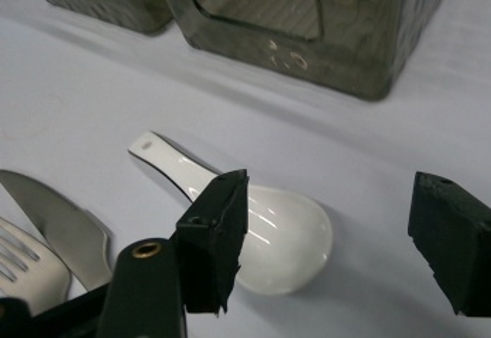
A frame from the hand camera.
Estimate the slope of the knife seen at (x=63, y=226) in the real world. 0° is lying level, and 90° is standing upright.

0°.

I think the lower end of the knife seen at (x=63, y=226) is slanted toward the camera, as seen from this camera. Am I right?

Yes.

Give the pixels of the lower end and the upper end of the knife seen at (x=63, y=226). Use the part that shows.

(x=111, y=279) and (x=8, y=167)

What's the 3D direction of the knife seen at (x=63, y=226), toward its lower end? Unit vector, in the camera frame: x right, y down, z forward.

(0.71, 0.45, -0.54)

